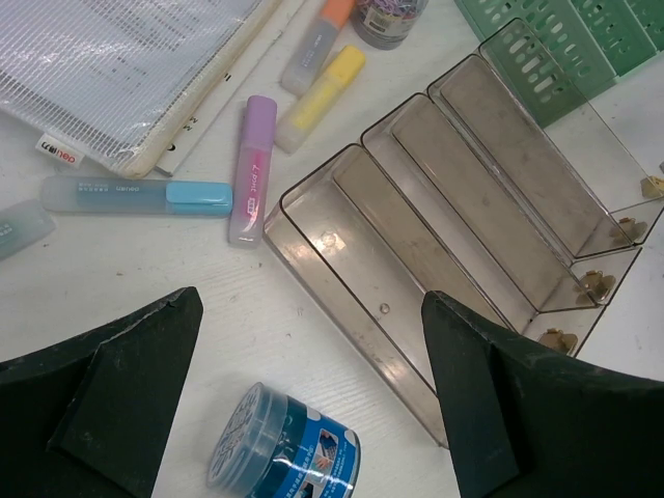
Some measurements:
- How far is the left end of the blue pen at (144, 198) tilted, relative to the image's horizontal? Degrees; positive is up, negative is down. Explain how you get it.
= Ends: left (40, 194); right (231, 201)
Result: 2
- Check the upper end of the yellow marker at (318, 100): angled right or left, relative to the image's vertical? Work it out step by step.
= Ends: upper (359, 50); lower (280, 147)
Result: right
